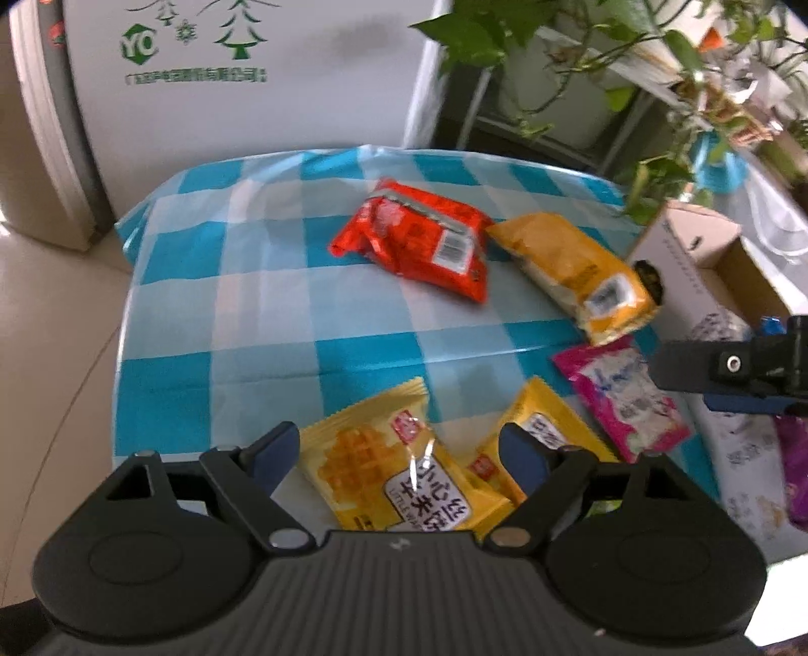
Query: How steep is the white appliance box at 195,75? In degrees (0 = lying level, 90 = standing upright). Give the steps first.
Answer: Ends: right 267,76; left 124,81
Axis, left to right (right, down, forward): [0.96, 0.29, 0.00]
Up: [0.16, -0.60, -0.79]
Result: 1 degree
